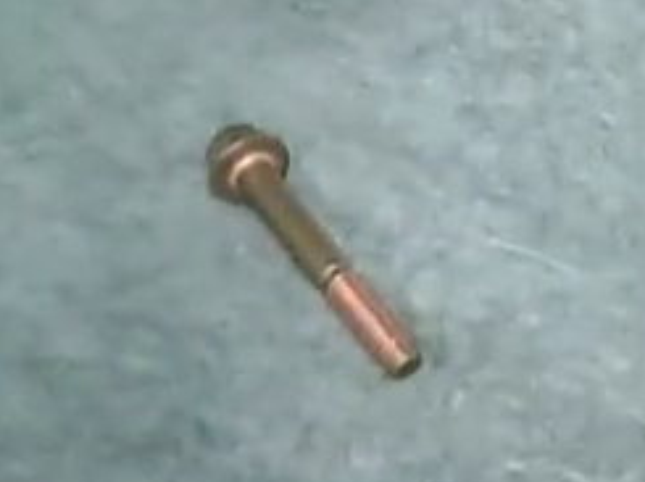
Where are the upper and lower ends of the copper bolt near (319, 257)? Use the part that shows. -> (219, 130) and (410, 373)
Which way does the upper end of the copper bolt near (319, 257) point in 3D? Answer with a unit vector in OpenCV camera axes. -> [-0.50, -0.64, 0.58]
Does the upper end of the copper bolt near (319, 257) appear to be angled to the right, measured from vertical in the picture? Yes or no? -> no
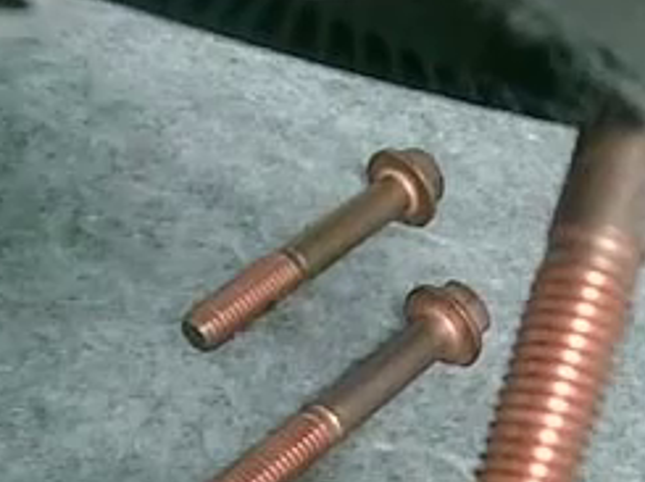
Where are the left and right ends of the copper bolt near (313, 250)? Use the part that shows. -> (186, 338) and (437, 164)
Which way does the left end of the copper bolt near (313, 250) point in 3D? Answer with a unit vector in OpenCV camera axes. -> [-0.67, 0.48, -0.57]
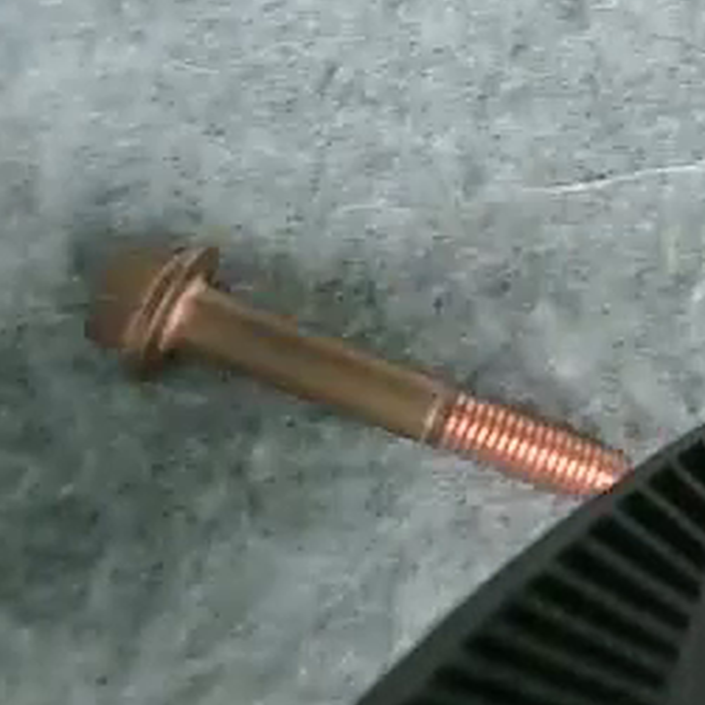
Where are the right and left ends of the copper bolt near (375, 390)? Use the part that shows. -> (623, 483) and (95, 284)
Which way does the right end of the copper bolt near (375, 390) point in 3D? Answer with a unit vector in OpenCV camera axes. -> [0.91, 0.39, -0.10]
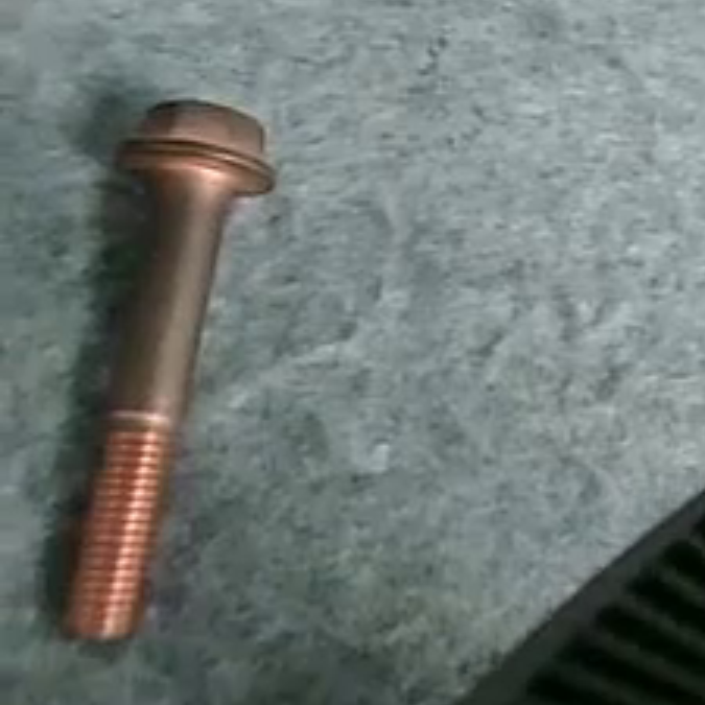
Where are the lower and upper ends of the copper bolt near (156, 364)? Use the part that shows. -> (95, 640) and (215, 105)
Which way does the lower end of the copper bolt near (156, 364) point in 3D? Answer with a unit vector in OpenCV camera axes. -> [-0.15, 0.97, -0.18]
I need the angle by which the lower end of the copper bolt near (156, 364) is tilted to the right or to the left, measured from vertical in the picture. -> to the left by 13°
